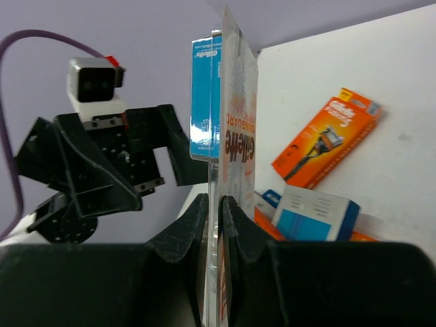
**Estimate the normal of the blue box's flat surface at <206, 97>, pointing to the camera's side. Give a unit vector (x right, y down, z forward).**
x=-0.39, y=0.02, z=-0.92

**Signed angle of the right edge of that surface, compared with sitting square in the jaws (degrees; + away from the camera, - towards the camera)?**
-24

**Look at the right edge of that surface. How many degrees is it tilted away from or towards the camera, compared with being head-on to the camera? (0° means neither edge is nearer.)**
26 deg towards

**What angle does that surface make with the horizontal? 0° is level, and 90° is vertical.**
39 deg

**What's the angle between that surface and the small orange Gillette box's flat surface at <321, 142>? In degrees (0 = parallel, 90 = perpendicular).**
38 deg

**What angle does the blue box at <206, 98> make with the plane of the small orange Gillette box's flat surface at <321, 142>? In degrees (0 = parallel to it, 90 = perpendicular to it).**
25 deg

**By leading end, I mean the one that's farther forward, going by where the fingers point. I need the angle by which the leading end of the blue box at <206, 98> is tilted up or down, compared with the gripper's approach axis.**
42 deg up

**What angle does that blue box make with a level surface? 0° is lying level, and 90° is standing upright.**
25 deg

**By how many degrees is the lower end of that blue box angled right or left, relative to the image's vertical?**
1 deg left

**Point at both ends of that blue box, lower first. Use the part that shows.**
<204, 160> and <207, 31>

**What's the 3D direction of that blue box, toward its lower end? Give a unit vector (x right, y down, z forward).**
x=-0.02, y=1.00, z=0.03

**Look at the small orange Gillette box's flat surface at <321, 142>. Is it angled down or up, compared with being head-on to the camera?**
up

